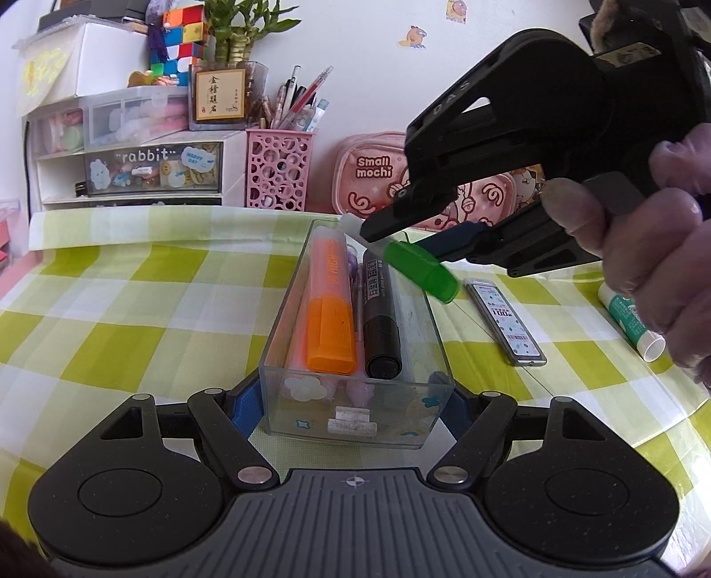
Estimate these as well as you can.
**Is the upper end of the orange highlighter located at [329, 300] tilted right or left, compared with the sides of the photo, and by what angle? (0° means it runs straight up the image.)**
1 deg left

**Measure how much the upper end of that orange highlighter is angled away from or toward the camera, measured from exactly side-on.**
52 deg away from the camera

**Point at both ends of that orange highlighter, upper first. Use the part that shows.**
[328, 226] and [331, 375]

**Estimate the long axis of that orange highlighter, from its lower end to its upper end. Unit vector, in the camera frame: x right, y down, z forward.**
[-0.07, -0.64, 0.77]

